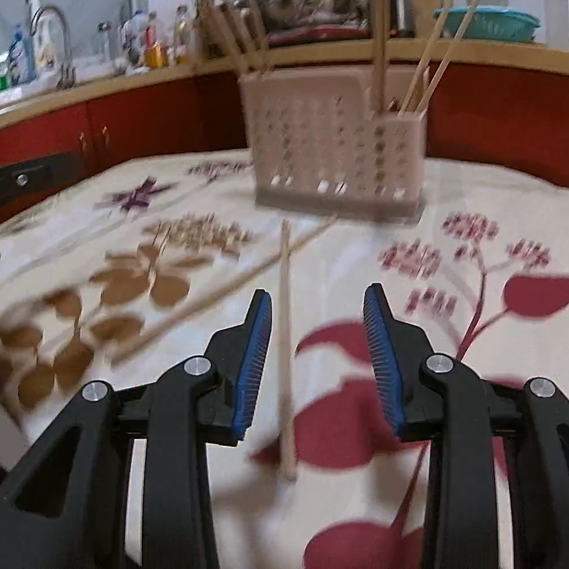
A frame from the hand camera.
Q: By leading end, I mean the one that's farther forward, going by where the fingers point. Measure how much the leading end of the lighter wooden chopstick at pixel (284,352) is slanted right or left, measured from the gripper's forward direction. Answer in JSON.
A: {"direction": "left", "degrees": 4}
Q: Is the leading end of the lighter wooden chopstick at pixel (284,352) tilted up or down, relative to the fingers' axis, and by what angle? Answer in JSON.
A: {"direction": "up", "degrees": 9}
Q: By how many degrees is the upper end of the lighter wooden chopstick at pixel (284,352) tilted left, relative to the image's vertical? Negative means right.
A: 1
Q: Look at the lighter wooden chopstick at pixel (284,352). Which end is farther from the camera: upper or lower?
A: The upper end.
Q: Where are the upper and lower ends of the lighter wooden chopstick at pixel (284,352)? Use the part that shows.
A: (285,220) and (288,481)
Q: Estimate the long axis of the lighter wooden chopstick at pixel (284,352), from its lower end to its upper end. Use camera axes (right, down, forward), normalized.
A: [0.00, -0.59, 0.81]
